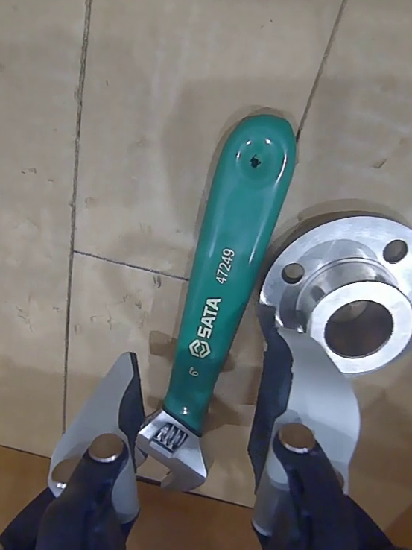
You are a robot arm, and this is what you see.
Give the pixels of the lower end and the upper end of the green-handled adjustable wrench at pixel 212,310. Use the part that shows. 159,485 and 270,114
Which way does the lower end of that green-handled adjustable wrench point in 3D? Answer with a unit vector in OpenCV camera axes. [-0.25, 0.90, 0.35]
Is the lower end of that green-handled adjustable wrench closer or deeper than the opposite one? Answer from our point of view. Deeper
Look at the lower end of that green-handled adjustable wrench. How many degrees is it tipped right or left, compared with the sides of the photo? 17° left
